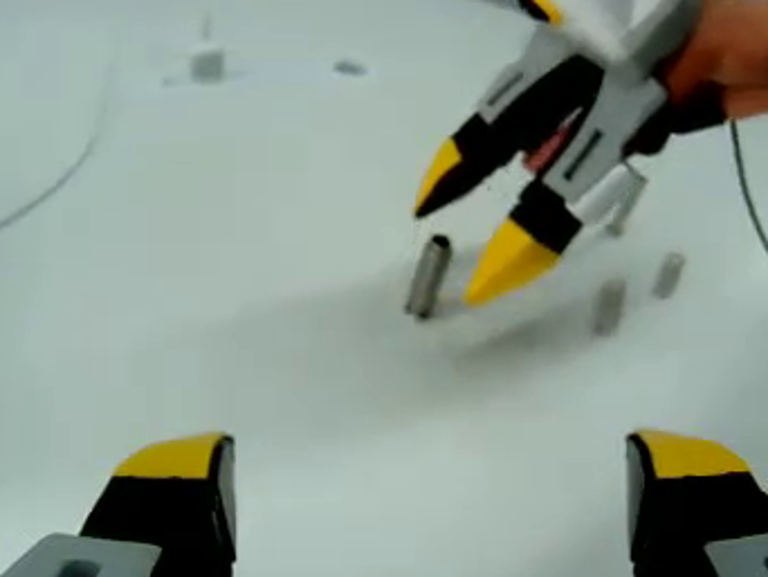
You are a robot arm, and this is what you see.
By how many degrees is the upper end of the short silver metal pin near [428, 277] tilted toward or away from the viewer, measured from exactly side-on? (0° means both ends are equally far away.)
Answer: toward the viewer by 44°
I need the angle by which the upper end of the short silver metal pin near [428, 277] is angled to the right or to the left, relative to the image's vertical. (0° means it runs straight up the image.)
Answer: to the right by 20°
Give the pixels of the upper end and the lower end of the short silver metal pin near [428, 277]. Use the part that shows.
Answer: [443, 236] and [414, 318]
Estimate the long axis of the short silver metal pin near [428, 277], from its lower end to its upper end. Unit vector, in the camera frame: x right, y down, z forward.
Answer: [0.18, -0.67, -0.72]
